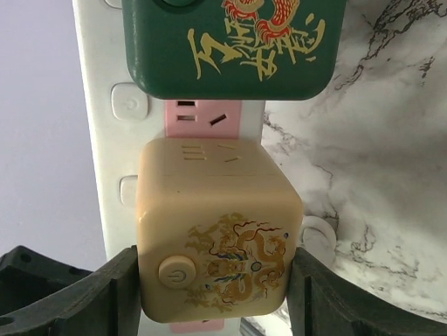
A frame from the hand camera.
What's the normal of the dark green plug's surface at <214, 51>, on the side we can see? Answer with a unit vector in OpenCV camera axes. [0.06, 0.31, -0.95]
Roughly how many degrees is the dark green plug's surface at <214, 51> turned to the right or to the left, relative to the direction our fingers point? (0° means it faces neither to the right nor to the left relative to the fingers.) 5 deg to the right.
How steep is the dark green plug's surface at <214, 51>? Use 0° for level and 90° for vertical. 67 deg.
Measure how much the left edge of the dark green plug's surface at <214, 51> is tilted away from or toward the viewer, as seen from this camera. 2 deg toward the viewer.
